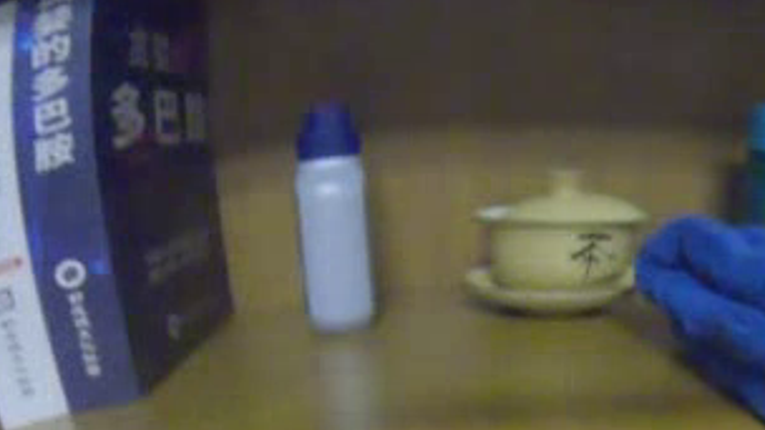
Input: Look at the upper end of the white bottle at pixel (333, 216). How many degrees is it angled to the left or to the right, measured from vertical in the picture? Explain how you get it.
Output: Ends: upper (326, 103); lower (345, 332)
Result: left by 5°
